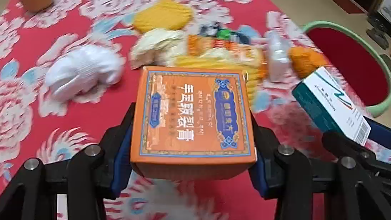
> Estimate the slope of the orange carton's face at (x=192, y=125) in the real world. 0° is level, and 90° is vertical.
9°.
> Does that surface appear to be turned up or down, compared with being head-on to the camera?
Up.
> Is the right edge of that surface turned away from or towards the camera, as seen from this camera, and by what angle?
Away from the camera by 4°.
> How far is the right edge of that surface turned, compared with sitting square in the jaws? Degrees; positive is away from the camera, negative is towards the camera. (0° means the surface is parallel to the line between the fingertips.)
3
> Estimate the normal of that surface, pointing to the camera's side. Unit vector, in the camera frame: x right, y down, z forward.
[0.08, -0.41, -0.91]
